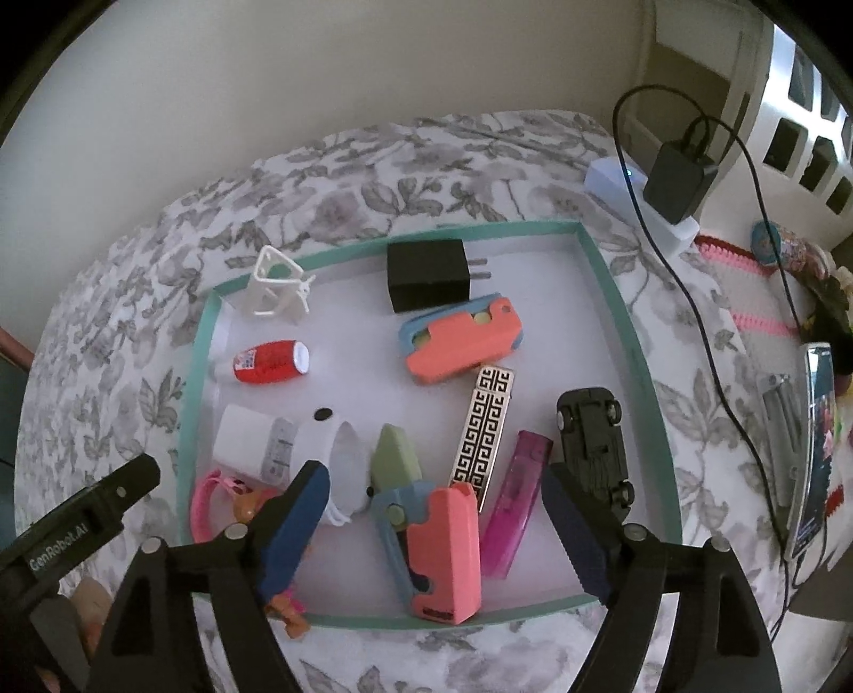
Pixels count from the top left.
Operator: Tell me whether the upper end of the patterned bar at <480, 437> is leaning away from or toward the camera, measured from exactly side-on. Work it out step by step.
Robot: Ends: upper <494, 365>; lower <464, 509>
Axis, lower to upper (right, down, forward): x=0.24, y=-0.88, z=0.42
Result: Away from the camera.
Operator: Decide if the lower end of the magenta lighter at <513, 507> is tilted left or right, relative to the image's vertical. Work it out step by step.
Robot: Ends: lower <487, 580>; upper <535, 433>
Result: Left.
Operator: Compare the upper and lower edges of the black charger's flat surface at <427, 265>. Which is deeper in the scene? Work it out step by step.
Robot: Normal (right, down, forward): x=-0.08, y=-0.45, z=-0.89
Result: The upper edge.
